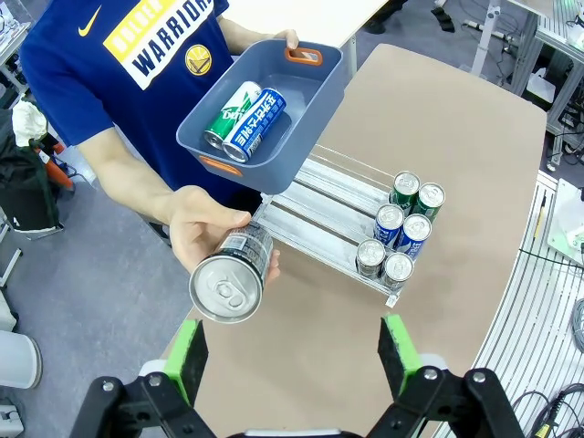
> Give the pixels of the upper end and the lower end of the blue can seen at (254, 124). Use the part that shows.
(279, 92) and (231, 157)
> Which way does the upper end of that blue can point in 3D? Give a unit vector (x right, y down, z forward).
[0.49, -0.83, 0.27]
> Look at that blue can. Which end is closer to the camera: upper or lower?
the lower end
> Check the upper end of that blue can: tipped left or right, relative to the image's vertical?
right
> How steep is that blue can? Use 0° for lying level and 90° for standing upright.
0 degrees
